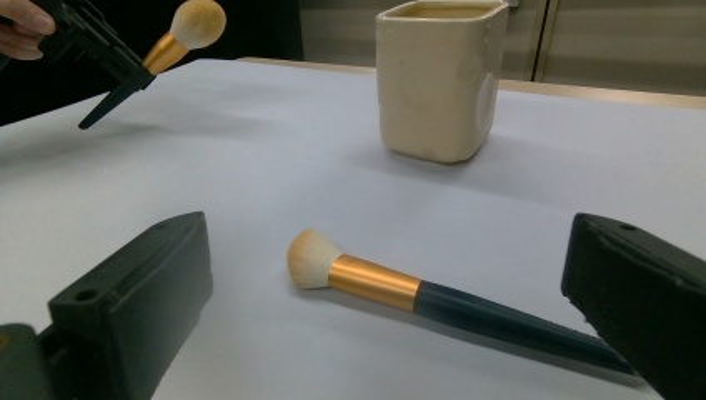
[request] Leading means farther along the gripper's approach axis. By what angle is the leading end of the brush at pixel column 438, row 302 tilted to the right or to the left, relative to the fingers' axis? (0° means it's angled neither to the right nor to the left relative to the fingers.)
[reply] 66 deg to the left
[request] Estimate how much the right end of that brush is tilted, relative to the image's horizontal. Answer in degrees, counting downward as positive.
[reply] 18
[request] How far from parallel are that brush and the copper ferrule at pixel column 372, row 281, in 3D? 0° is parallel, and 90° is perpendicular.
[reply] 0 deg
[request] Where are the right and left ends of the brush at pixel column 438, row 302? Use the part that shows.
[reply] column 634, row 364 and column 287, row 254
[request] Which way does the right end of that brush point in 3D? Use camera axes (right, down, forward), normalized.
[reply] x=0.91, y=0.22, z=-0.35
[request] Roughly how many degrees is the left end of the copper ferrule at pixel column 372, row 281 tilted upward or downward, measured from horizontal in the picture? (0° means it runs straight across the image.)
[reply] 17 deg upward
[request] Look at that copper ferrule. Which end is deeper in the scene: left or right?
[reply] the left end
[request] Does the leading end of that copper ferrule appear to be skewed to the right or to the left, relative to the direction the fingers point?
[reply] to the left
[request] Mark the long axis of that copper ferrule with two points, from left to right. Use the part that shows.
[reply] column 330, row 268 and column 416, row 295
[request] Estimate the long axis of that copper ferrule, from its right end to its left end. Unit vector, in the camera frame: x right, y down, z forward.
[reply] x=-0.91, y=-0.21, z=0.35
